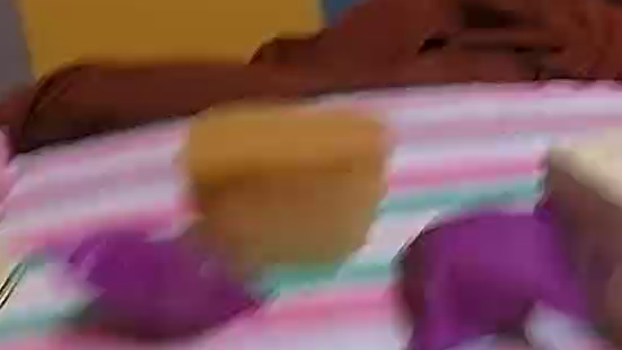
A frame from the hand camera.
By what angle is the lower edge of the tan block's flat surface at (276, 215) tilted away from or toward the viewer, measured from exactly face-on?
away by 36 degrees
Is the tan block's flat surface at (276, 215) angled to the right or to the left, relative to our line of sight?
right
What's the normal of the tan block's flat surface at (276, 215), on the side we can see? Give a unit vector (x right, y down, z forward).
(0.16, 0.53, -0.83)
